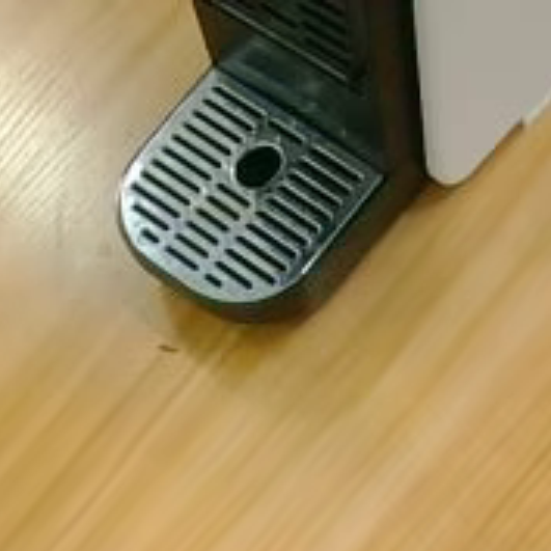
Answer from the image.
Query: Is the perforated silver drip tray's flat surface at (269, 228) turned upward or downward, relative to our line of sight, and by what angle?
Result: upward by 39°
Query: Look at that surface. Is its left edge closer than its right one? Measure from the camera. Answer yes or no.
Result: no
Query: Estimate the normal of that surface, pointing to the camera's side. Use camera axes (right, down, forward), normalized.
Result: (-0.19, -0.59, -0.78)
